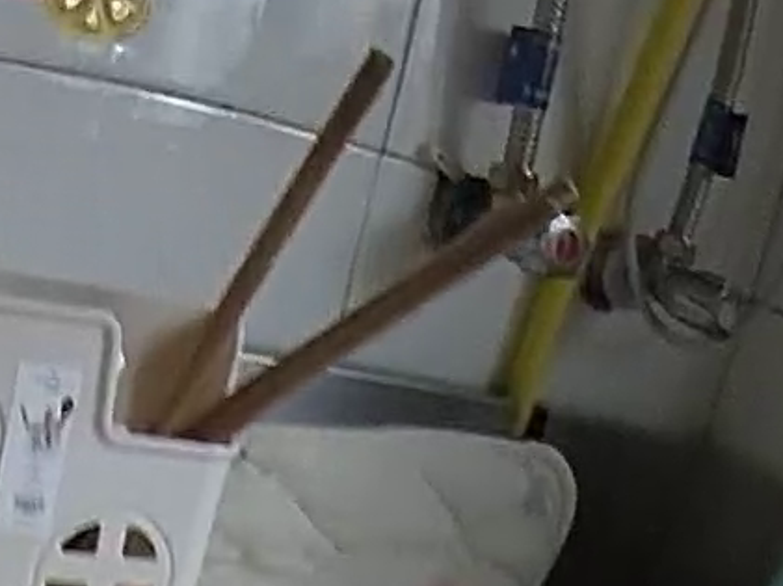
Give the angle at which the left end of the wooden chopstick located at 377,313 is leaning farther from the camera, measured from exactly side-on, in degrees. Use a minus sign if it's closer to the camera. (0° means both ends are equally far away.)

17

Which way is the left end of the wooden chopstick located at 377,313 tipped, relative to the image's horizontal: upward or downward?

down

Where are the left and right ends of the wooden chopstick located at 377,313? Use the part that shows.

186,447 and 570,187

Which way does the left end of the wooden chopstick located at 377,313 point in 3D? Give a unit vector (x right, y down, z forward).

[-0.79, 0.56, 0.26]

